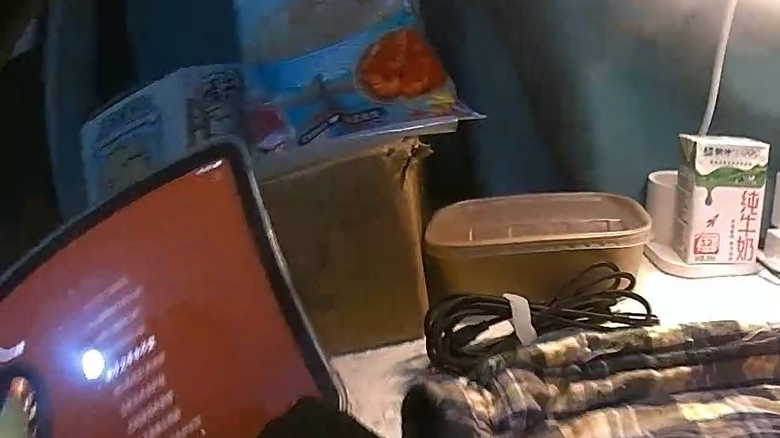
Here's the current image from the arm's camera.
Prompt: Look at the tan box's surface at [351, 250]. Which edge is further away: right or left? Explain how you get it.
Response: Normal (right, down, forward): [-0.11, 0.28, -0.95]
Result: the left edge

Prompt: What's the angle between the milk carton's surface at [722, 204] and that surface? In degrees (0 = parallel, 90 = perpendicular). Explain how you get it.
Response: Normal (right, down, forward): [-0.23, 0.24, -0.94]
Other normal: [-0.11, 0.28, -0.95]
Result: 7°

